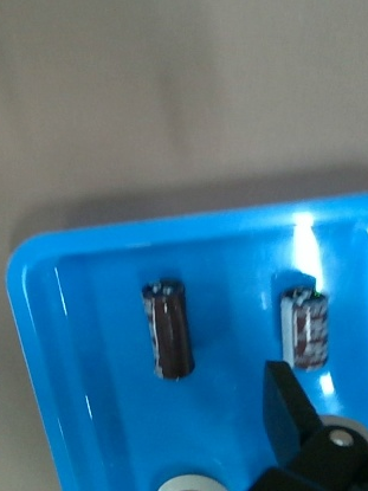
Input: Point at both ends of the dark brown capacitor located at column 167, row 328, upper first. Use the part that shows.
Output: column 157, row 280 and column 178, row 378
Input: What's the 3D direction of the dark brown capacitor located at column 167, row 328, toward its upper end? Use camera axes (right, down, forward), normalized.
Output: [-0.18, -0.93, -0.32]
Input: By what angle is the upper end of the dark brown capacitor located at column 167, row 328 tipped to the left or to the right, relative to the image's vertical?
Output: 12 degrees to the left
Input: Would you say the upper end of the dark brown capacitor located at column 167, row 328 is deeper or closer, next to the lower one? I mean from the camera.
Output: closer
